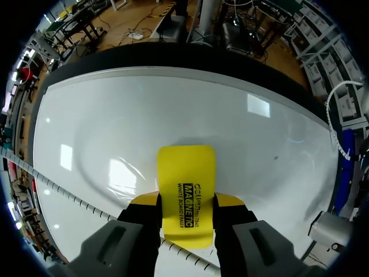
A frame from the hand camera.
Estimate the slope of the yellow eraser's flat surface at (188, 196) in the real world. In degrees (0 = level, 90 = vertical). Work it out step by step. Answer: Normal (right, down, forward): (-0.02, -0.15, -0.99)
Up: (0.02, -0.11, -0.99)
Result: 4°.
